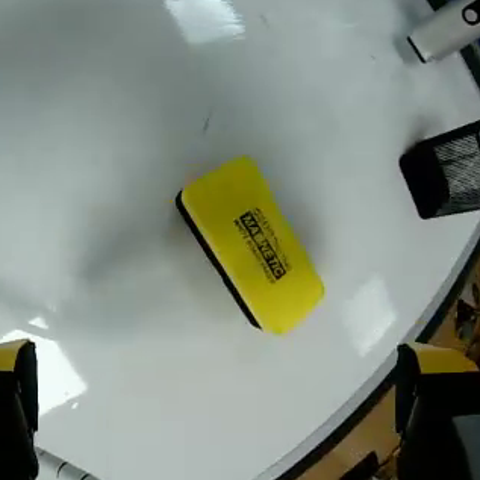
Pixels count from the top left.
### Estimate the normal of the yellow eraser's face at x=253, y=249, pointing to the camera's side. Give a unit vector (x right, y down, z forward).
[0.36, -0.06, -0.93]

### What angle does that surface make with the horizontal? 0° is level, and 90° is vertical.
2 degrees

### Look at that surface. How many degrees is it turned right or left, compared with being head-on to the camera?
23 degrees right

